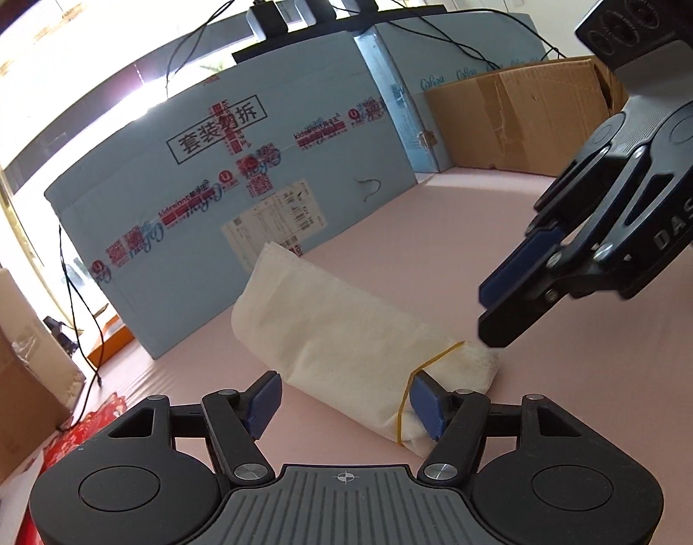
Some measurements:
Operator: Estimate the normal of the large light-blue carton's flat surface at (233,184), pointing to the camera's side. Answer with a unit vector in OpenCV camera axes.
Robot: [0.44, 0.20, -0.87]
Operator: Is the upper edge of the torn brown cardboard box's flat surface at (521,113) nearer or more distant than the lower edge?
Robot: Nearer
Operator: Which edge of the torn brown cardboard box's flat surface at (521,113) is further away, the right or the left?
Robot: Left
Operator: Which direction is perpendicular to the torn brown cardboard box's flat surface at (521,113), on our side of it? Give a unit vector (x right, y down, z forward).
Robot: [-0.83, 0.55, -0.12]
